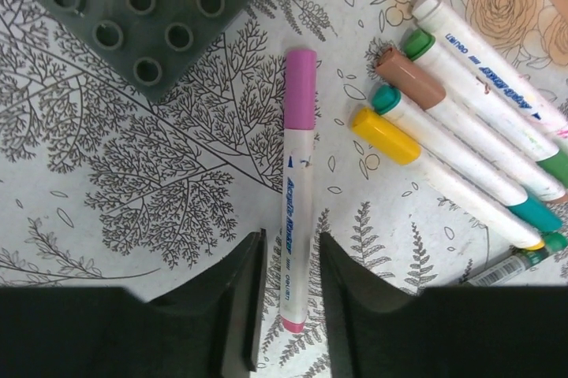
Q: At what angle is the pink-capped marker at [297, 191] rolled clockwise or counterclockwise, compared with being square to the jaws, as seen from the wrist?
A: 2° clockwise
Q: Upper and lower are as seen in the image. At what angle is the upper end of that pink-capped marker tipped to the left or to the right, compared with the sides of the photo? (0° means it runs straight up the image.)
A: 2° to the right
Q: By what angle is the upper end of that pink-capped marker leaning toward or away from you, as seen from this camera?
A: 15° toward me
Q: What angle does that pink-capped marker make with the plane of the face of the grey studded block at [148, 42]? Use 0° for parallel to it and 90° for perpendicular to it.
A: 0°
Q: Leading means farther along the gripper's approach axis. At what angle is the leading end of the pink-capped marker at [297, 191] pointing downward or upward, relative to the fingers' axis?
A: 53° upward
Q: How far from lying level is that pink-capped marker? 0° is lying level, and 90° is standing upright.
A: 0°
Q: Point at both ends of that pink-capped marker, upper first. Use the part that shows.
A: [301, 49] and [293, 333]
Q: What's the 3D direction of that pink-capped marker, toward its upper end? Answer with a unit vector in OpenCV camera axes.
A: (0.02, -0.98, -0.22)
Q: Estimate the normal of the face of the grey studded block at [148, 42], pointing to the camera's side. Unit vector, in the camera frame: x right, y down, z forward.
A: (0.19, 0.22, -0.96)
